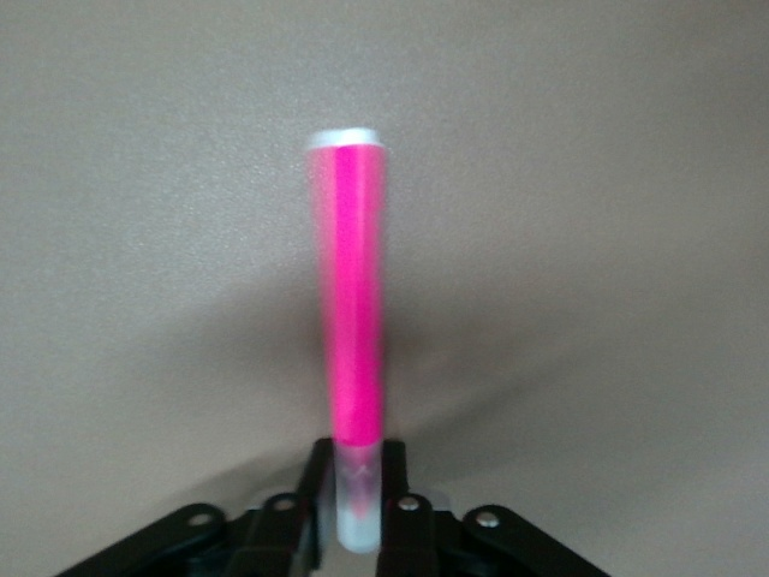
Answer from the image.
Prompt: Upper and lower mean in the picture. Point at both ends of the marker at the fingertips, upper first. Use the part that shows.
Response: (346, 129) and (361, 552)

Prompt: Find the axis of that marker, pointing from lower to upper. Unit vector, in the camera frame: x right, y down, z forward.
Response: [-0.03, -1.00, -0.09]

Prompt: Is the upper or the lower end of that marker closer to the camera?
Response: the upper end

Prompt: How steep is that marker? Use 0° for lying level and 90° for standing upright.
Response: 0°

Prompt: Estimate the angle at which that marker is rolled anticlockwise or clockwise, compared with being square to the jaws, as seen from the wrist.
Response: 0°

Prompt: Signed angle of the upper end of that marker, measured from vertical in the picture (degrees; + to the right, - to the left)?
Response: -2

